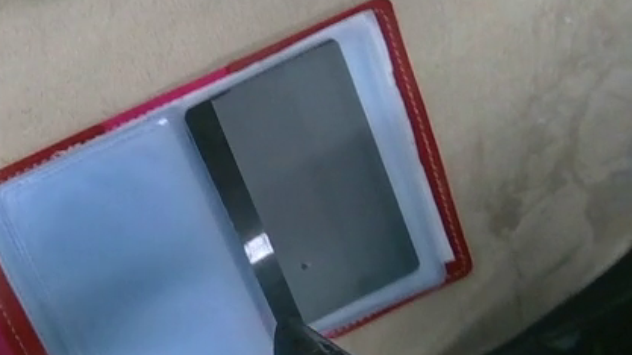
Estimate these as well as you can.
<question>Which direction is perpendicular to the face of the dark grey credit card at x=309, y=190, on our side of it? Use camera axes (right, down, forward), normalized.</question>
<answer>[0.38, 0.10, -0.92]</answer>
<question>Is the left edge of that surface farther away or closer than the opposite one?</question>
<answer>closer</answer>
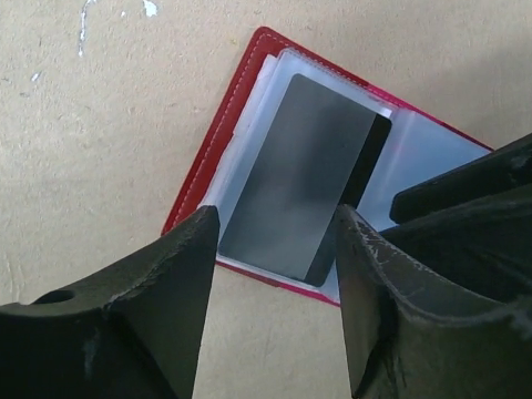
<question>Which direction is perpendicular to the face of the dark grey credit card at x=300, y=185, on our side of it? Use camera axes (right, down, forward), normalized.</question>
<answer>[0.20, 0.22, -0.96]</answer>
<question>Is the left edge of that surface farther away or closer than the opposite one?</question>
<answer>closer</answer>
